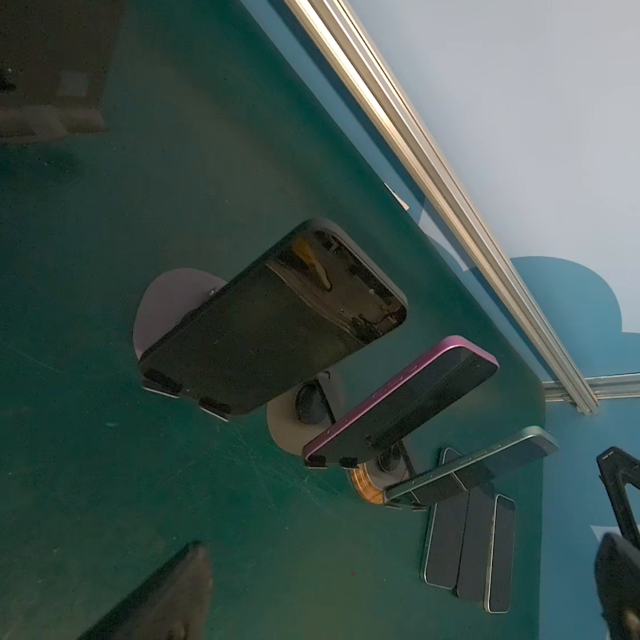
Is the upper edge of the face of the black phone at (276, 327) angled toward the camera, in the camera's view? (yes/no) Yes.
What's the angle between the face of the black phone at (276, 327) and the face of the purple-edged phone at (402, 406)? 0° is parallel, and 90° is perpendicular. 17°.
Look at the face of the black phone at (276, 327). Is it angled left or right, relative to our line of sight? Left.
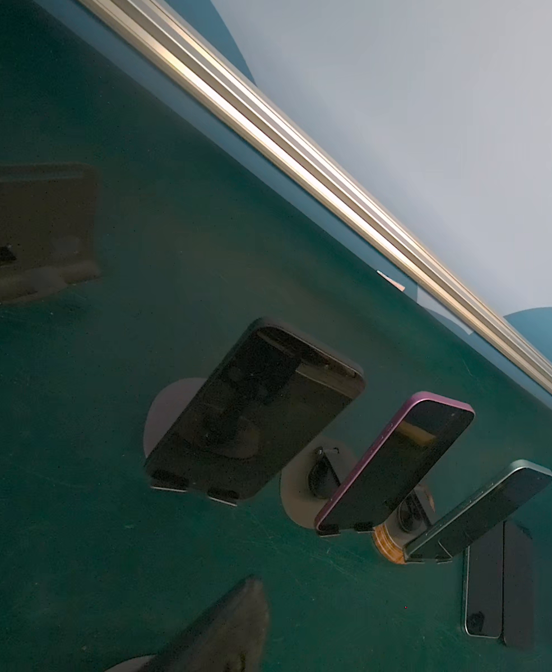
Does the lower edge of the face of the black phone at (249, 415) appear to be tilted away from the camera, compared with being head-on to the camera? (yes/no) Yes.
